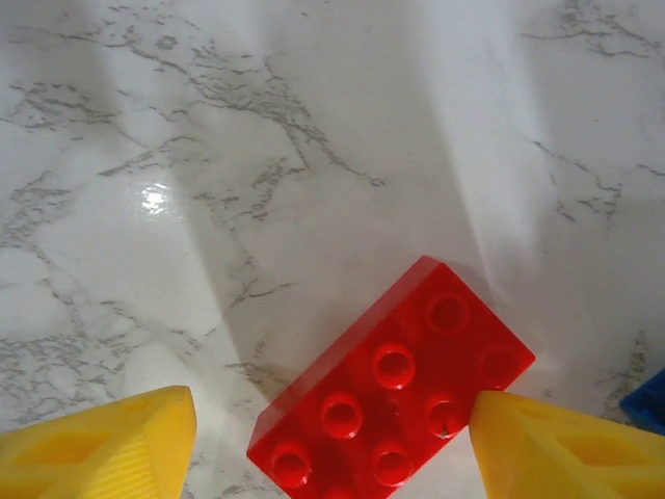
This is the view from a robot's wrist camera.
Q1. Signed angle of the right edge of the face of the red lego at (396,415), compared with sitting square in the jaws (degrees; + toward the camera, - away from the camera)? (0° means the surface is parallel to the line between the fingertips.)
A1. 3

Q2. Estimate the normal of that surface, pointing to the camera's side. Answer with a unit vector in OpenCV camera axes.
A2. x=-0.07, y=0.02, z=-1.00

